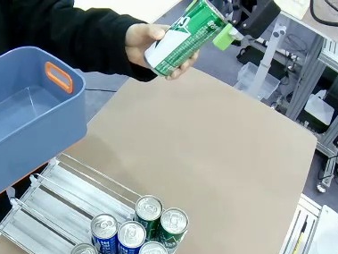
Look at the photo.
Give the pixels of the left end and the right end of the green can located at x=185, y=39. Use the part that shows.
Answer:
x=152, y=67 and x=218, y=11
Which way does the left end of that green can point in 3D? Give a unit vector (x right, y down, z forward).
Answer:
x=-0.73, y=0.54, z=0.42
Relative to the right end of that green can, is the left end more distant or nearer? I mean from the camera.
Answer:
more distant
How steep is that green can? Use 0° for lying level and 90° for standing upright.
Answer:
50°
